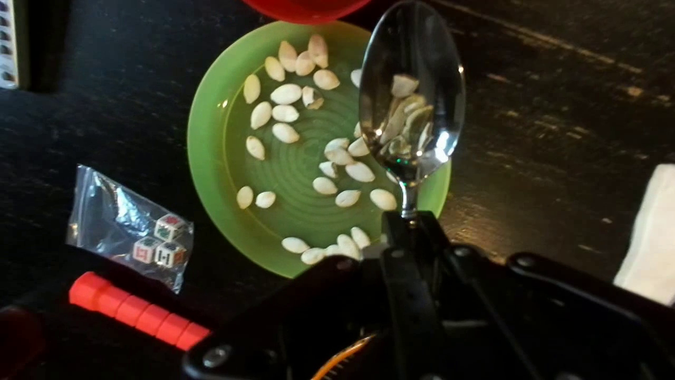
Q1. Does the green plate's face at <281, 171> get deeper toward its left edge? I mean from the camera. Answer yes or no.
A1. yes

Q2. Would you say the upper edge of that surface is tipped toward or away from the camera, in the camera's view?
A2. toward

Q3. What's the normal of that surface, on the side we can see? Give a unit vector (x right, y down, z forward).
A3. x=-0.21, y=0.31, z=-0.93

